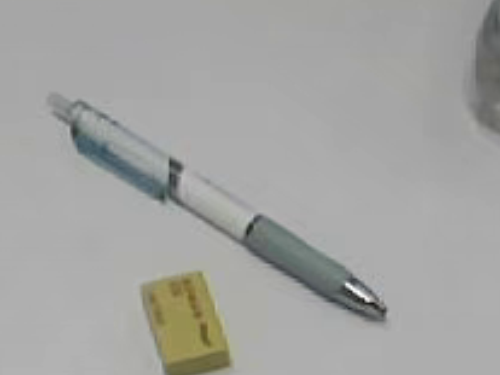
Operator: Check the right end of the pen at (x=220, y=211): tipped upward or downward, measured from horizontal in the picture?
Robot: Downward
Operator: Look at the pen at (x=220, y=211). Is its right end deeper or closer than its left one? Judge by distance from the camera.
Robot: Closer
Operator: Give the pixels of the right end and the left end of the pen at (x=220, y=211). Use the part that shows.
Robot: (x=386, y=313) and (x=46, y=103)
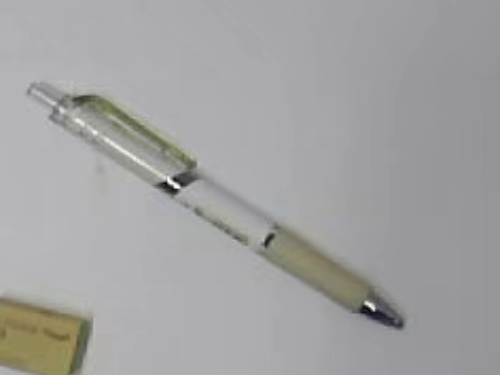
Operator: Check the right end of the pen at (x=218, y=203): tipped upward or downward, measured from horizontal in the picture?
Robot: Downward
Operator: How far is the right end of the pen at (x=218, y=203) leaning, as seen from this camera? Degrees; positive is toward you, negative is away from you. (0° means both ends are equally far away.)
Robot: -1
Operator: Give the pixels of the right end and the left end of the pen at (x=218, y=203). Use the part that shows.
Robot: (x=401, y=326) and (x=35, y=79)
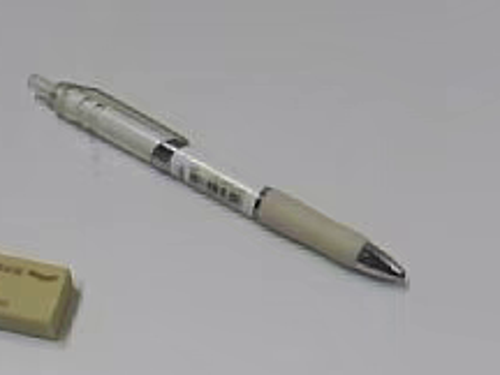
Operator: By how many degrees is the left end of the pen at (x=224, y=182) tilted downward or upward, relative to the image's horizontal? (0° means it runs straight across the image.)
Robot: Upward by 28 degrees
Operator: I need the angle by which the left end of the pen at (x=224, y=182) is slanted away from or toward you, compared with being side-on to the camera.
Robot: Away from me by 21 degrees
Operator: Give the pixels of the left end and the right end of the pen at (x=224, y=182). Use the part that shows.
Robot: (x=29, y=77) and (x=404, y=279)
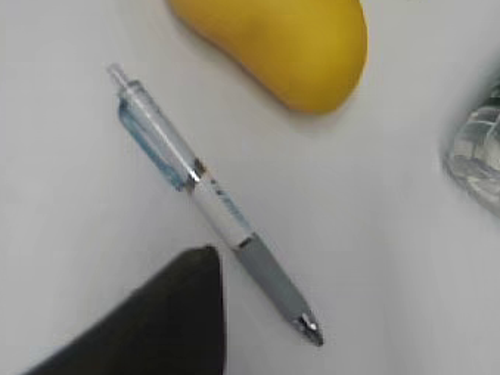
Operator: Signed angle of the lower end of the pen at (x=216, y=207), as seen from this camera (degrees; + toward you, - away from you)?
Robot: 1
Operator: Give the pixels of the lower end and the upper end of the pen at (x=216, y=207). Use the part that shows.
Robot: (x=324, y=342) and (x=105, y=69)
